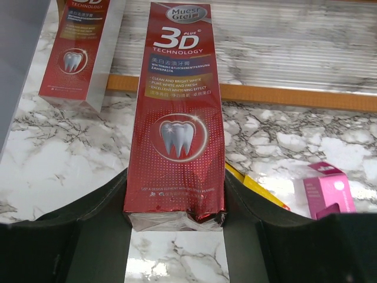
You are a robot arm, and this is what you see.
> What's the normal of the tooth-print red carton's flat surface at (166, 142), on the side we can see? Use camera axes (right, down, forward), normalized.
x=0.08, y=-0.51, z=-0.86
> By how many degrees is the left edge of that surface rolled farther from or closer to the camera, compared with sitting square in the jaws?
closer to the camera by 5°
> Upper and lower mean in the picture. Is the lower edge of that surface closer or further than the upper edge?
closer
